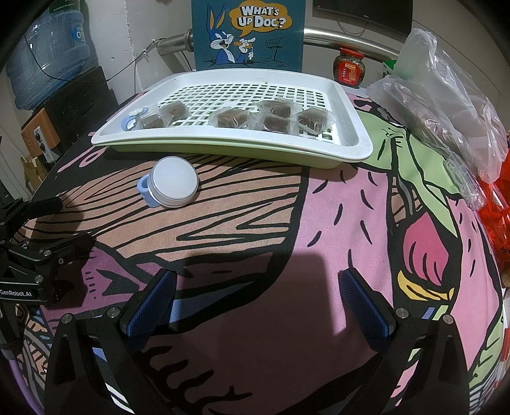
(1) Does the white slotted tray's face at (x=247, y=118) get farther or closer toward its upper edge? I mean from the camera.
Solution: farther
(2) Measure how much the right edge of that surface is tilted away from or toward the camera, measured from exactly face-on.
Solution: 2° toward
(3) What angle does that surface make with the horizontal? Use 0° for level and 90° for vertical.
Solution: 7°
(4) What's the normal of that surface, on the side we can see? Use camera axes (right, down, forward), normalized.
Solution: [0.01, -0.71, -0.70]
